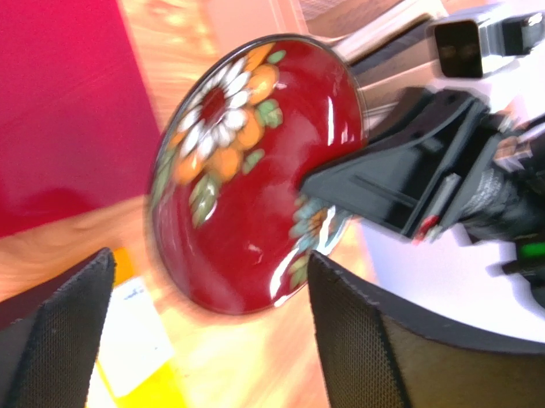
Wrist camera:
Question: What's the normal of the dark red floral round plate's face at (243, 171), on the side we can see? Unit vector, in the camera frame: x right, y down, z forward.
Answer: (0.68, 0.28, -0.68)

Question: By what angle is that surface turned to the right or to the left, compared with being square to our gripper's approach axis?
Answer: 38 deg right

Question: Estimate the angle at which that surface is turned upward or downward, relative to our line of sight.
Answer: 16 deg down

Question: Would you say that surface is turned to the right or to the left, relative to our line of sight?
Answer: right

